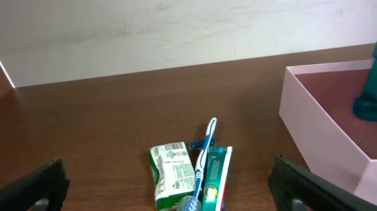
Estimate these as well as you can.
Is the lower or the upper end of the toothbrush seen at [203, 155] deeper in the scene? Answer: upper
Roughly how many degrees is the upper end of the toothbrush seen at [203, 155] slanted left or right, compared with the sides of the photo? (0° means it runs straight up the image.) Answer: 14° right
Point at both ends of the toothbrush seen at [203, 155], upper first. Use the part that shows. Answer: [212, 117] and [193, 197]
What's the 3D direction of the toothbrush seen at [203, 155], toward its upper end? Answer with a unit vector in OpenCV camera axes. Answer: x=0.23, y=-0.53, z=0.82
